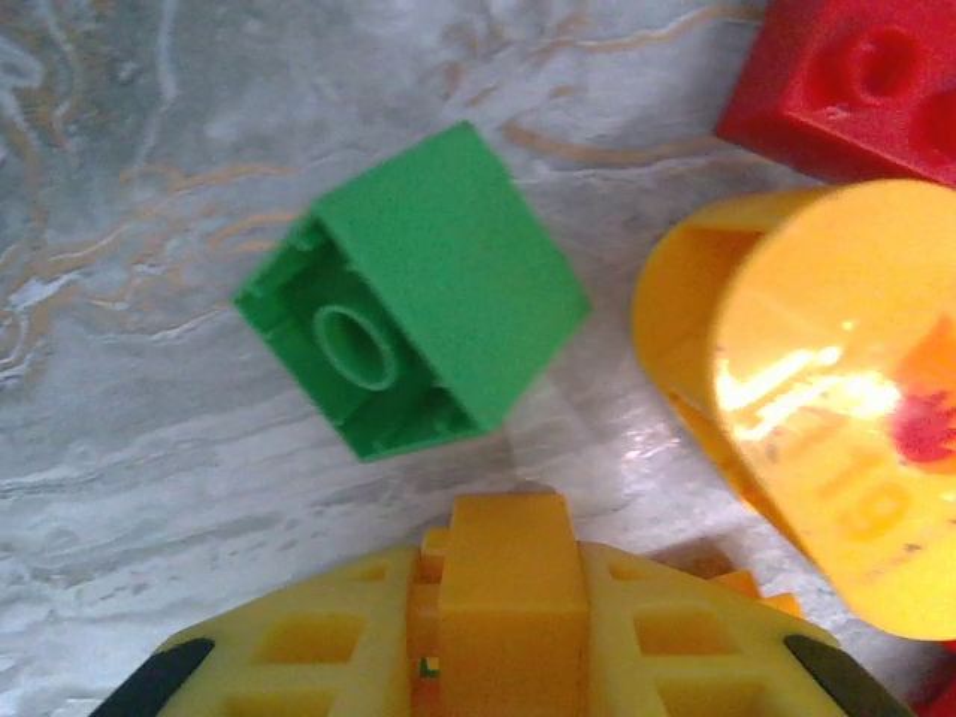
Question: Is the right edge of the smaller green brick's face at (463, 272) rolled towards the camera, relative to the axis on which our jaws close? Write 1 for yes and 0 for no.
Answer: 0

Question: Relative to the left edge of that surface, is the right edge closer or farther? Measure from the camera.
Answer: farther

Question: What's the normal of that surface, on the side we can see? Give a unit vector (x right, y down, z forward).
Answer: (0.60, -0.25, -0.76)

